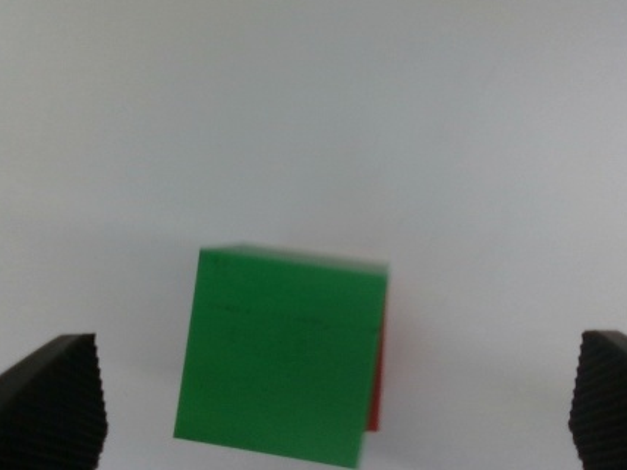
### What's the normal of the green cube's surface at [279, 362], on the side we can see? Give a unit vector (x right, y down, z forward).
[-0.04, -0.02, -1.00]

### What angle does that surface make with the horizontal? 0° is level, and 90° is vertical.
3°

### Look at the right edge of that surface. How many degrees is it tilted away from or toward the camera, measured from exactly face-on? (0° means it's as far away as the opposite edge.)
5° toward

